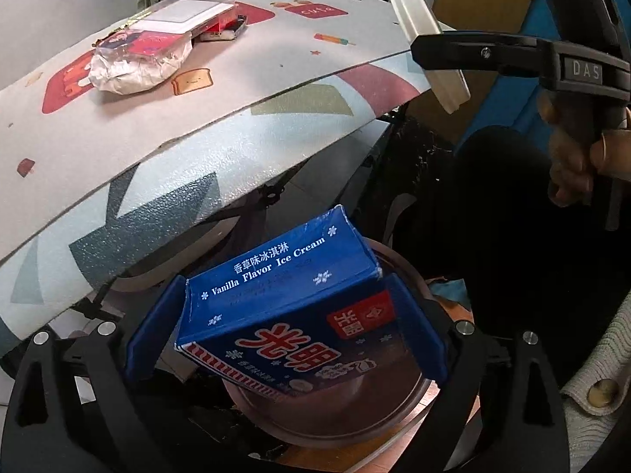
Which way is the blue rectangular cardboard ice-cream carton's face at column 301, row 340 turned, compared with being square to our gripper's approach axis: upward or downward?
Down.

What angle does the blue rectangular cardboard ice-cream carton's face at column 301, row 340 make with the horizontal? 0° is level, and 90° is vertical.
62°.

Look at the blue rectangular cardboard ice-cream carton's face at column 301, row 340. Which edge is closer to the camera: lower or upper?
Upper.

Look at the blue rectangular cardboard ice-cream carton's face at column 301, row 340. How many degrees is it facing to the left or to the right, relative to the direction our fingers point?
5° right.

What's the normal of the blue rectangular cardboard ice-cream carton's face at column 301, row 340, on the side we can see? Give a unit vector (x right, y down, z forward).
(0.20, 0.60, -0.78)

